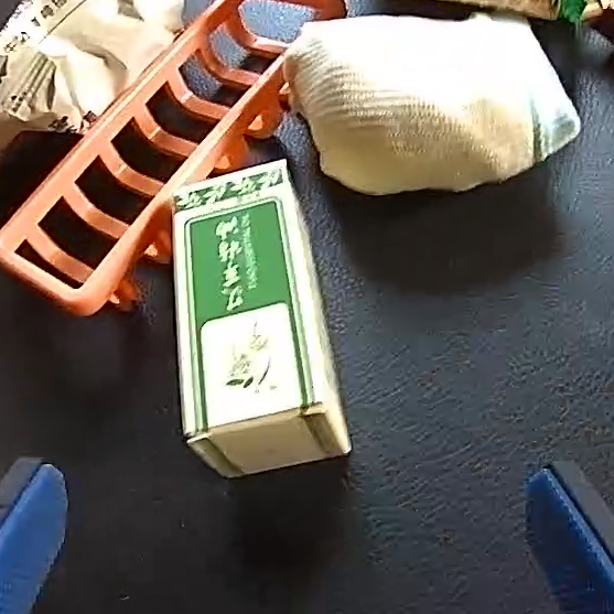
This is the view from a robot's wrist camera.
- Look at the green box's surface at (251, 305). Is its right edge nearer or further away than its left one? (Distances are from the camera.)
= Nearer.
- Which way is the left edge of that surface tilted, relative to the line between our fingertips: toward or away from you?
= Away.
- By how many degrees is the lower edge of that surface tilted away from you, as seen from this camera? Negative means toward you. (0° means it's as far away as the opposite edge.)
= -30
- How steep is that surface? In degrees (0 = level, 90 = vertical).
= 0°.
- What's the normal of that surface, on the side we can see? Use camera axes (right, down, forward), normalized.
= x=-0.21, y=-0.47, z=-0.85
